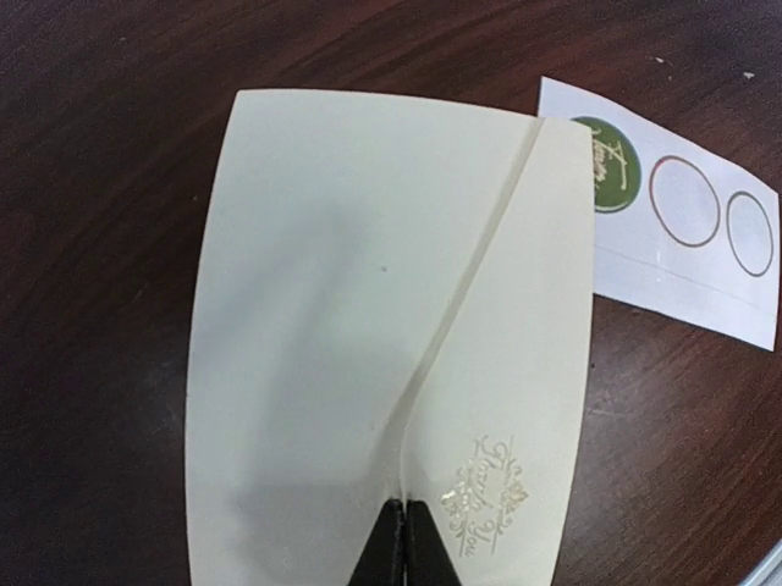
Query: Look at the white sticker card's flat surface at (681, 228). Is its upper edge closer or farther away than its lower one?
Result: farther away
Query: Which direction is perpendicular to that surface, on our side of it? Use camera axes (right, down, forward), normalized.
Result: x=0.01, y=-0.11, z=-0.99
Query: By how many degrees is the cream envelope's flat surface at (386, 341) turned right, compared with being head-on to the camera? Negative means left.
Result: 0
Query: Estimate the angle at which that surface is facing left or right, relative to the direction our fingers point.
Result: right by 2°
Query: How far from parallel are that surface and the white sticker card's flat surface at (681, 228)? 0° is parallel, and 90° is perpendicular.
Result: 1°
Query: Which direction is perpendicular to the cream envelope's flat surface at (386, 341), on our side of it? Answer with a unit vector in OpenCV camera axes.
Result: x=0.00, y=-0.12, z=-0.99
